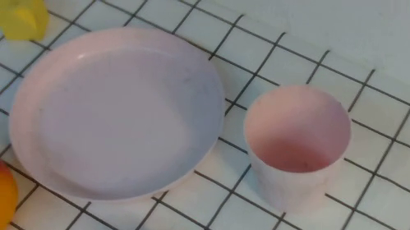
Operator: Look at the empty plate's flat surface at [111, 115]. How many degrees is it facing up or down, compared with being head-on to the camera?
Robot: Up by 36°.
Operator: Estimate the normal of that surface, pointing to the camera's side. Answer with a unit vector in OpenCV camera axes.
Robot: x=-0.06, y=-0.59, z=-0.81
